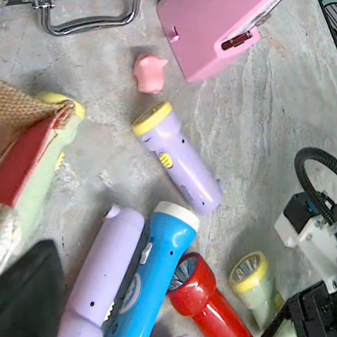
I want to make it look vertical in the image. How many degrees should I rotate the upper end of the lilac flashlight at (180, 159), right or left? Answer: Turn it right by 34 deg.
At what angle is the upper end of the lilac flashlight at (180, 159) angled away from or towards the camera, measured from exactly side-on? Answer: Towards by 19 deg.
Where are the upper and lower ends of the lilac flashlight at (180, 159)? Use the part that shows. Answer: (147, 110) and (214, 210)
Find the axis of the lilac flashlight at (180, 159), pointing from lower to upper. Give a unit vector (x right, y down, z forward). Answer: [-0.58, -0.75, -0.31]
